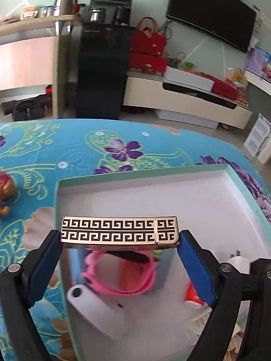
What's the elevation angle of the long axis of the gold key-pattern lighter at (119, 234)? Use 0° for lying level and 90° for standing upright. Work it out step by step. Ends: right (179, 234); left (61, 230)
Axis, left to right (right, down, forward): [1.00, 0.04, 0.07]
Up: [0.18, -0.67, -0.72]
Result: 6°
